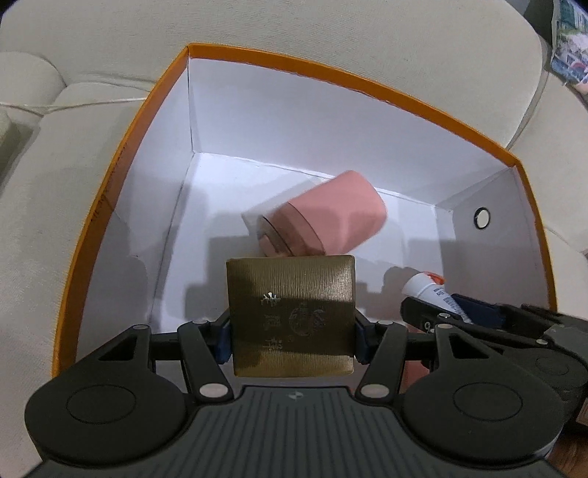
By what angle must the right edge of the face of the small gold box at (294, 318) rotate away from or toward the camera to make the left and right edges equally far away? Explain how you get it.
Normal (right, down, forward): [0.02, -0.17, -0.99]
Result: Turn it 1° toward the camera
